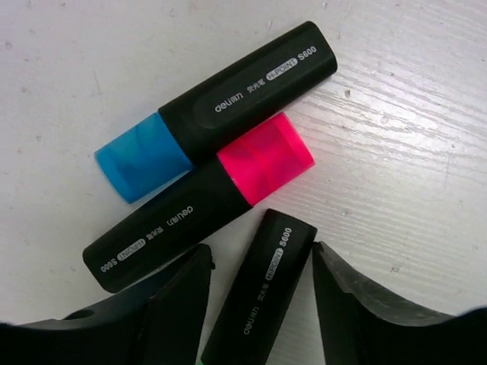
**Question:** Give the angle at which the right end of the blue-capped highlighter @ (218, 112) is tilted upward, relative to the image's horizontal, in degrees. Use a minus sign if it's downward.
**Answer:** 33

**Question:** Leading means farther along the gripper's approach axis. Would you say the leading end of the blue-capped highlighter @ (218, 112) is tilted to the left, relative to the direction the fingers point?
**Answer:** no

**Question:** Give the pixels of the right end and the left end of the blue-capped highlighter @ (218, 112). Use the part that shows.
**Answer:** (327, 41) and (111, 183)

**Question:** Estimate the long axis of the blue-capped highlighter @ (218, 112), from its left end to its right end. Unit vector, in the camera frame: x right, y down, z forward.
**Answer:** x=0.83, y=-0.55, z=-0.03

